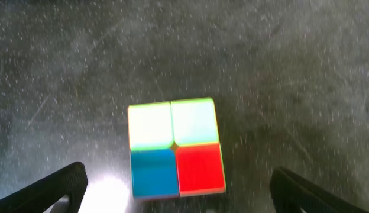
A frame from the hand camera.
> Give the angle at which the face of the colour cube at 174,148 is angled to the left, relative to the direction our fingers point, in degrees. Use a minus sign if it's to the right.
1
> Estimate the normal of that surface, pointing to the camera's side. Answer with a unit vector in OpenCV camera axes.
(0.02, -0.22, -0.97)
